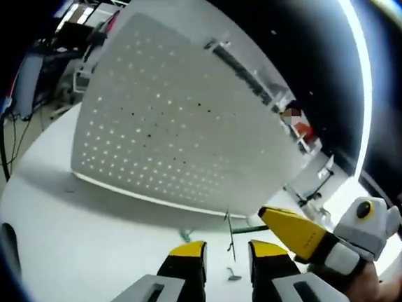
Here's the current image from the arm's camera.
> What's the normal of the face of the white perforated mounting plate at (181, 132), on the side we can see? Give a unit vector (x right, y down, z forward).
x=0.25, y=0.53, z=-0.81
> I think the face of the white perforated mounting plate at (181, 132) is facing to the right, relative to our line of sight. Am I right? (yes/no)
yes
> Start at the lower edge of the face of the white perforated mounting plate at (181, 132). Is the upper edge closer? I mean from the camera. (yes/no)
yes
